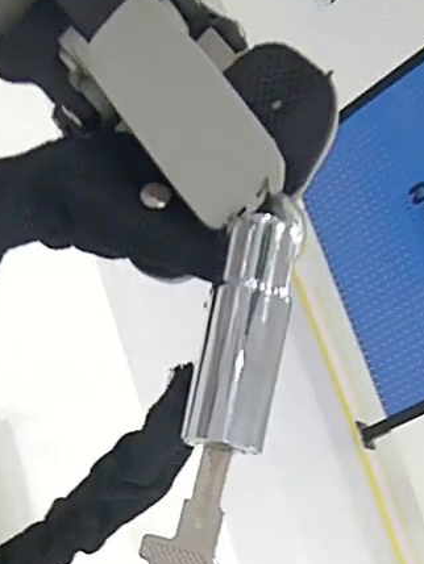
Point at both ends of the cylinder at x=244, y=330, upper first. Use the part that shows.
x=275, y=194 and x=216, y=451

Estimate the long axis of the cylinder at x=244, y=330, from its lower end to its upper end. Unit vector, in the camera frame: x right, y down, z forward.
x=0.22, y=-0.93, z=0.30

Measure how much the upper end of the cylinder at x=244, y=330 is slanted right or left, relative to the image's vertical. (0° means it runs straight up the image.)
Right by 13°

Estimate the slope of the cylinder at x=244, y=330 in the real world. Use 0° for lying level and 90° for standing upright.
31°

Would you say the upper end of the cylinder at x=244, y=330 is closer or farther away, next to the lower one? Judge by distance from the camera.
Farther away

